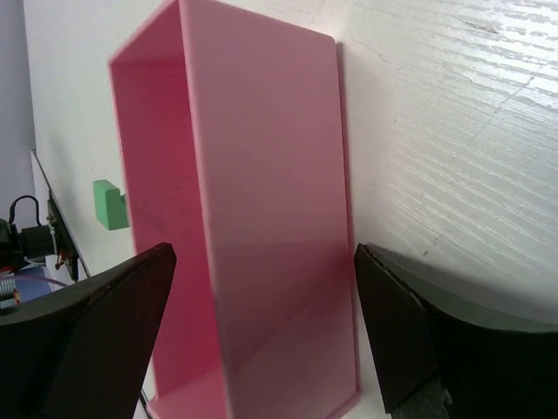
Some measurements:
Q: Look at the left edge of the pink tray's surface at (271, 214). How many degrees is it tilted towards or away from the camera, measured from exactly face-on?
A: towards by 40 deg
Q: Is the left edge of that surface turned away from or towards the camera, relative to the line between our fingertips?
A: towards
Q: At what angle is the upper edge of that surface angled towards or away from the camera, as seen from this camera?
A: towards by 3 deg
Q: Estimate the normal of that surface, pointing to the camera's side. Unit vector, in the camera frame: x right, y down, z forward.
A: [0.66, 0.03, -0.75]
